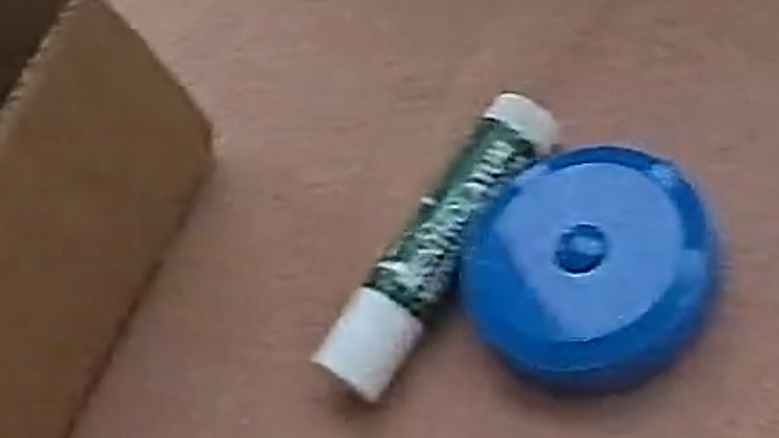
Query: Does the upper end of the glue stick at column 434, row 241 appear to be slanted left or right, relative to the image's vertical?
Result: Right
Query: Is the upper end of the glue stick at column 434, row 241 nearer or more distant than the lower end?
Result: More distant
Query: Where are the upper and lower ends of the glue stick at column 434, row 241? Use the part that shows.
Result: column 530, row 98 and column 341, row 385
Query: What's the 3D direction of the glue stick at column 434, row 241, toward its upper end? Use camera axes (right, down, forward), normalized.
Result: (0.55, -0.81, 0.22)
